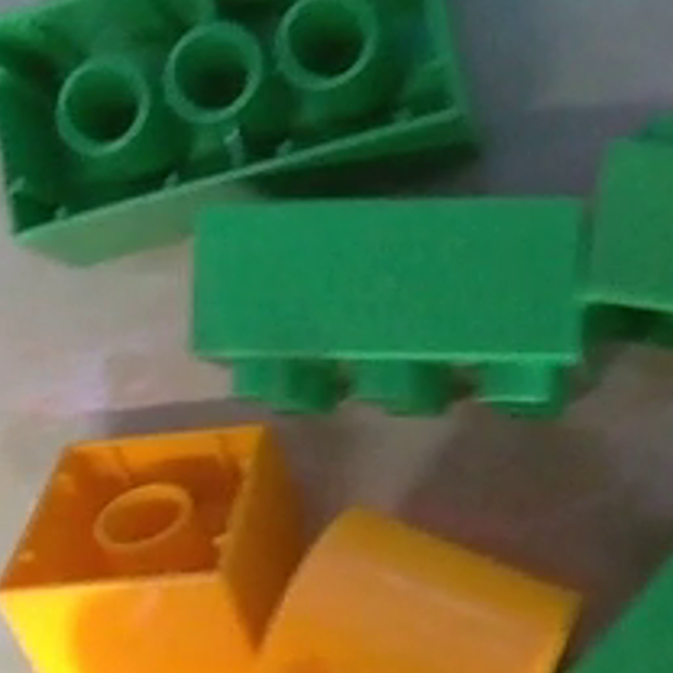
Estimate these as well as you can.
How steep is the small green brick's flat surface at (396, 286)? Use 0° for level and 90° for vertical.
0°
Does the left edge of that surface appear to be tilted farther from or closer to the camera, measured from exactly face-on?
Farther
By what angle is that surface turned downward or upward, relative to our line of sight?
Up by 11°
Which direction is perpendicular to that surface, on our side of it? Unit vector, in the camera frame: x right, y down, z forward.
(-0.27, -0.15, -0.95)
